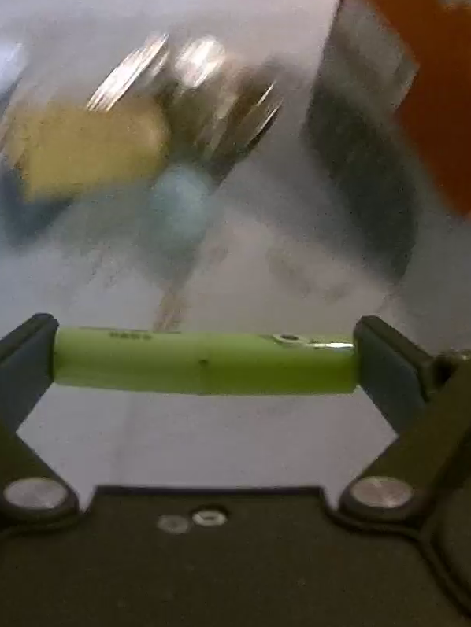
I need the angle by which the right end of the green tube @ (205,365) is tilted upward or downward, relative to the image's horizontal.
2 deg down
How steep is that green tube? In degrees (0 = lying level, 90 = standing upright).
10 deg
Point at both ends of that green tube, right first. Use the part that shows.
(357,366) and (53,356)
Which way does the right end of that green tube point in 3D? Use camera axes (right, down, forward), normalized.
[1.00, 0.03, 0.02]
